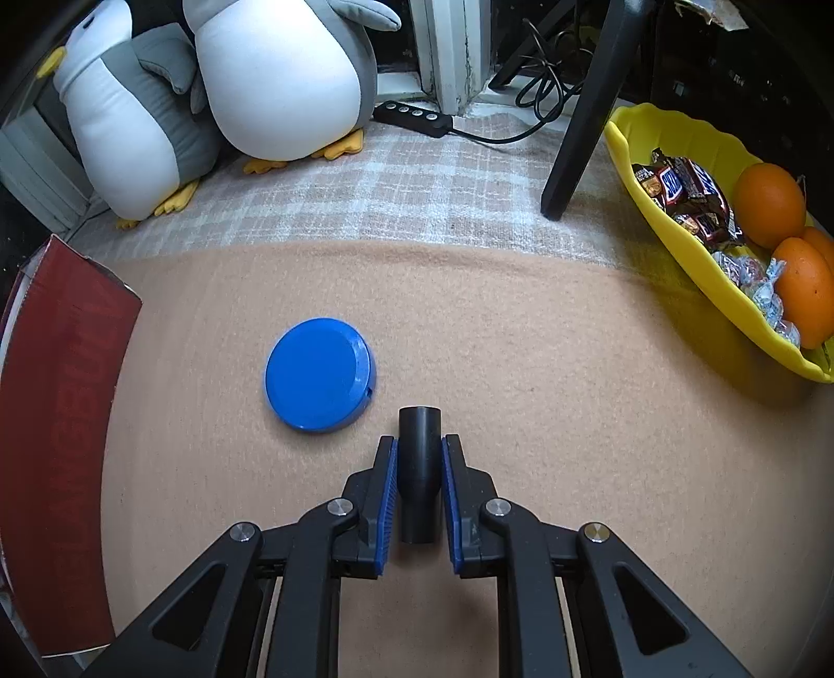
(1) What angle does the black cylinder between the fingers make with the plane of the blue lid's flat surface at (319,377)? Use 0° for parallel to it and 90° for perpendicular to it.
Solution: 0 degrees
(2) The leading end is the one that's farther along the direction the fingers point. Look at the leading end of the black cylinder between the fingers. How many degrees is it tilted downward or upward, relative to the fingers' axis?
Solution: 58 degrees up
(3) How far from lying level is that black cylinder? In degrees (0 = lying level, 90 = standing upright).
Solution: 1 degree
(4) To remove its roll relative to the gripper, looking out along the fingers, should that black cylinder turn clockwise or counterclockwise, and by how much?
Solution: turn it 1 degree CW
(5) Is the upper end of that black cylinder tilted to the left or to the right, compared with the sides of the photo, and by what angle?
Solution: 1 degree left
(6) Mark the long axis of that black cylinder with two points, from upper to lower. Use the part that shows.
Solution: (418,406) and (420,543)
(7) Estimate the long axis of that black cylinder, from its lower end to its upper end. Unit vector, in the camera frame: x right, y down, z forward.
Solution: [-0.01, -0.93, 0.36]
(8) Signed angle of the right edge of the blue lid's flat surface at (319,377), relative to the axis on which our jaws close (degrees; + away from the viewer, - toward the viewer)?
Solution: -5
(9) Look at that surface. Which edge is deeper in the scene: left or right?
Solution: left
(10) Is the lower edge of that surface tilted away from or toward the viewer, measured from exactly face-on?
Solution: toward
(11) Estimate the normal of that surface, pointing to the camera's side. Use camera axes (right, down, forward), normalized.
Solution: [-0.09, -0.37, -0.92]
